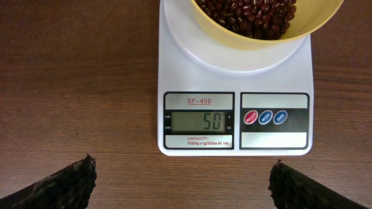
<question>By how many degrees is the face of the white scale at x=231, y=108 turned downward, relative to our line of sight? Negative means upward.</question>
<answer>1</answer>
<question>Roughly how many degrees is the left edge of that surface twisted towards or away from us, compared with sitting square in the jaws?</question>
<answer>1 degree towards</answer>
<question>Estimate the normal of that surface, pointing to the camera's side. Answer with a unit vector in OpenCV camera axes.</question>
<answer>(0.02, 0.00, -1.00)</answer>
